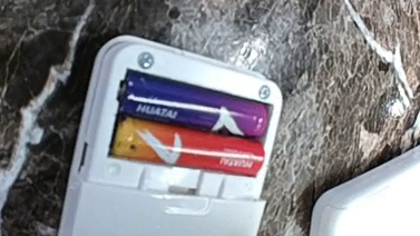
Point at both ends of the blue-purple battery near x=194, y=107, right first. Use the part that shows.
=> x=267, y=124 and x=121, y=90
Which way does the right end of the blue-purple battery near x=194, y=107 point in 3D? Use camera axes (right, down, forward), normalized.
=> [0.85, 0.19, 0.50]
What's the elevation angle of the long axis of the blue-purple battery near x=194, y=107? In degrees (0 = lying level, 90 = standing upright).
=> 1 degree
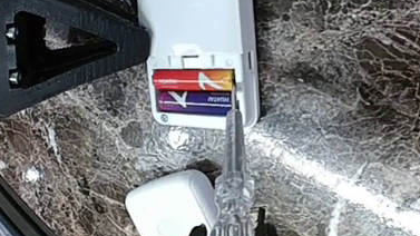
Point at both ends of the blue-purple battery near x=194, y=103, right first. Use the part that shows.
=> x=231, y=105 and x=157, y=100
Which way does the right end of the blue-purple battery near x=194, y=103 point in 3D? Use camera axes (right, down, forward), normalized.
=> [0.88, 0.07, -0.46]
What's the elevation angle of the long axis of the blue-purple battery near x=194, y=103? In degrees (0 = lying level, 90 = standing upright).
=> 1 degree
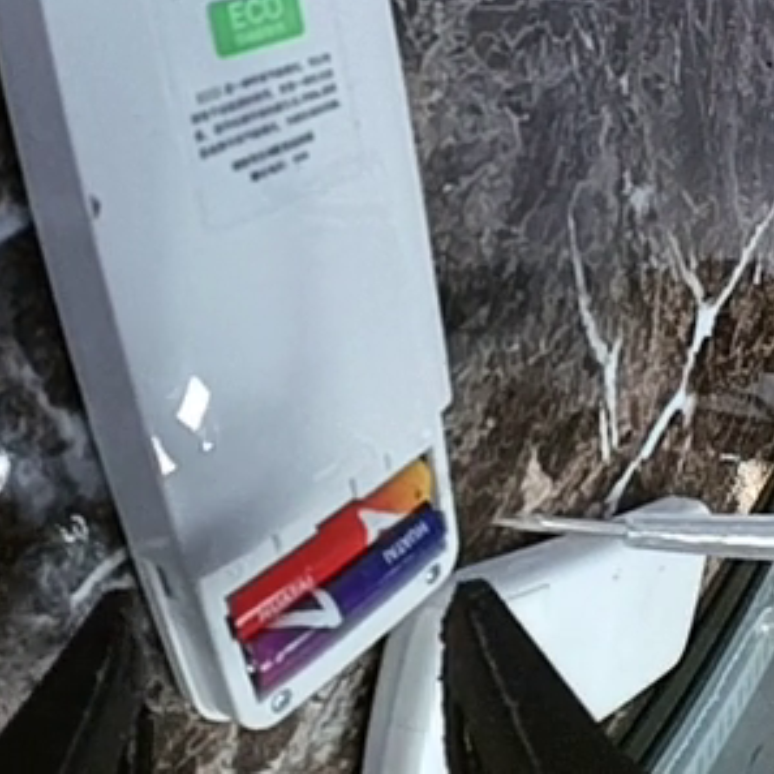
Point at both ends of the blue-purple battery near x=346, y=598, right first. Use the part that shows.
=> x=441, y=517 and x=247, y=676
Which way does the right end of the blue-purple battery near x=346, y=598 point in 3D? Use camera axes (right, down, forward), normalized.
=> [0.64, -0.46, 0.61]
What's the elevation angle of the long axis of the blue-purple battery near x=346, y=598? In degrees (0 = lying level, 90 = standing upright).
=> 1 degree
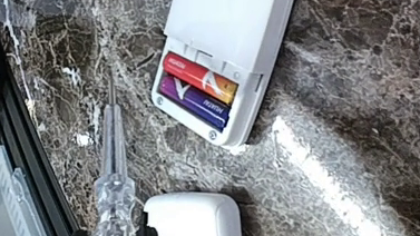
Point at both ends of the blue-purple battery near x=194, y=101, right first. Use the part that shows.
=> x=228, y=121 and x=161, y=80
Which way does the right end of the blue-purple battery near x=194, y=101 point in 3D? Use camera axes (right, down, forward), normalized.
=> [0.71, 0.44, -0.54]
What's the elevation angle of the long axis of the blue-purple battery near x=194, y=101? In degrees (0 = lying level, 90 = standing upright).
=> 2 degrees
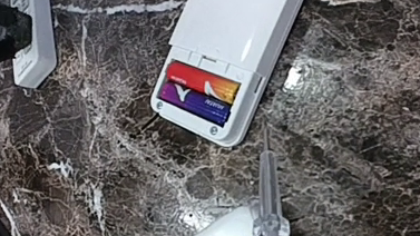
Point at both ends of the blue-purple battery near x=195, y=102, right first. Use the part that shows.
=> x=228, y=117 and x=162, y=87
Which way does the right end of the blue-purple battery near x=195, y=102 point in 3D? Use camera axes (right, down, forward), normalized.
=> [0.75, 0.35, -0.55]
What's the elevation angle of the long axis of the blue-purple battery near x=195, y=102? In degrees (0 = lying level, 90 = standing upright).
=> 0 degrees
